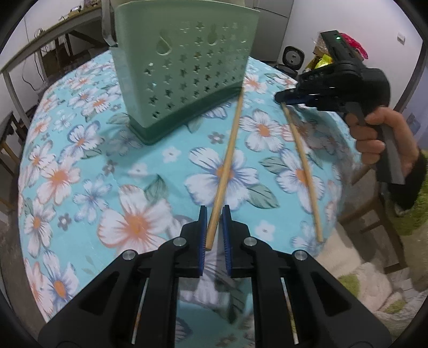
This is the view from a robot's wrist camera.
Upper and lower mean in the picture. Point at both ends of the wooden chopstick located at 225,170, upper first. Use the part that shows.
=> 242,90 and 207,249
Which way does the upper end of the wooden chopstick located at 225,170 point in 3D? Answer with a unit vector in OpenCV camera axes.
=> [0.22, -0.79, 0.57]
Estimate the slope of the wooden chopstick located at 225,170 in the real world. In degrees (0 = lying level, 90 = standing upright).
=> 2°
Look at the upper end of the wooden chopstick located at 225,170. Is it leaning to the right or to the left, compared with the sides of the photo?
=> to the right
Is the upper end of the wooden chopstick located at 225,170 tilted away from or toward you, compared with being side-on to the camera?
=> away from me
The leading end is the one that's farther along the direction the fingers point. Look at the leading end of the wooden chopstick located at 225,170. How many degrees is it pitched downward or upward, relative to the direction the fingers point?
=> 38° upward
